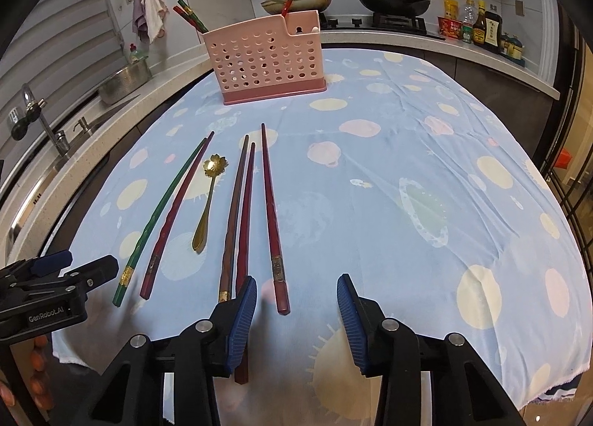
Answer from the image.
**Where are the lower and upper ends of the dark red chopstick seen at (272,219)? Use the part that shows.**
(284,315) and (262,123)

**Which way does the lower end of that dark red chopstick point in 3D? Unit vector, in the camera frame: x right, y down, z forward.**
[0.15, 0.75, -0.65]

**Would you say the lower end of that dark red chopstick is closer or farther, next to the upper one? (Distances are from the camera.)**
Closer

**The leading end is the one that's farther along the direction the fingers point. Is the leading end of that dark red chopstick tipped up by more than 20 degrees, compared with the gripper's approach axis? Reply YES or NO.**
YES

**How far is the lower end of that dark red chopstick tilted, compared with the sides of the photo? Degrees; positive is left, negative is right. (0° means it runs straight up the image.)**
-7

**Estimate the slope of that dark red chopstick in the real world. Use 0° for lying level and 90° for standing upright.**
0 degrees

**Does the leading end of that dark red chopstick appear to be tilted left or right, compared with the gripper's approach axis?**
Left

